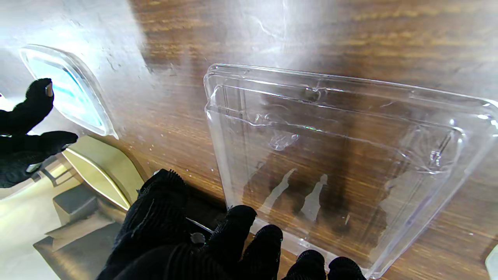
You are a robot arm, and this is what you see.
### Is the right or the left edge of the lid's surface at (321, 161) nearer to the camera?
right

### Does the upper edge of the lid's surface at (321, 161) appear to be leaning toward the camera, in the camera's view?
yes

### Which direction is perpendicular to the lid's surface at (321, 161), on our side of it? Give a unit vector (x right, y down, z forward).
x=-0.51, y=0.56, z=-0.65

